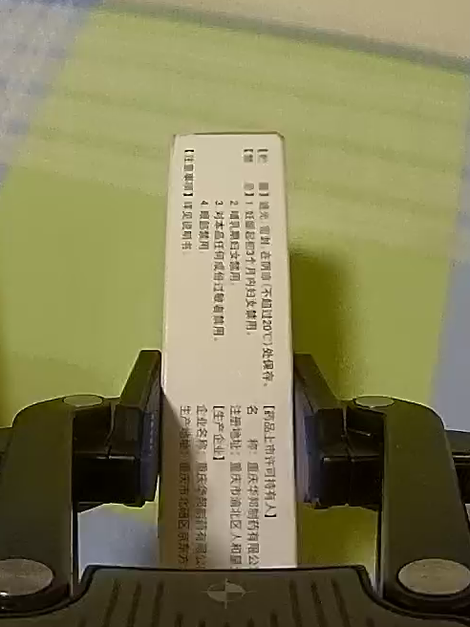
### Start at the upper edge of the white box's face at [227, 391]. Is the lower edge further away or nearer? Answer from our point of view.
nearer

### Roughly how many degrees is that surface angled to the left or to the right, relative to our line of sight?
4 deg to the left

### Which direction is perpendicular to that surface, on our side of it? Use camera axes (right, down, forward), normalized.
(-0.05, -0.41, -0.91)

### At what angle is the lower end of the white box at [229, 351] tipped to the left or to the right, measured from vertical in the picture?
1 deg to the left

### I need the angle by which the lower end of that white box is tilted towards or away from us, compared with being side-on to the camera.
23 deg towards us

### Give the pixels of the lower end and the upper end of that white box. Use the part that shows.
[224, 568] and [234, 134]

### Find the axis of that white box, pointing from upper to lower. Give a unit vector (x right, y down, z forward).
(-0.02, 0.91, -0.41)

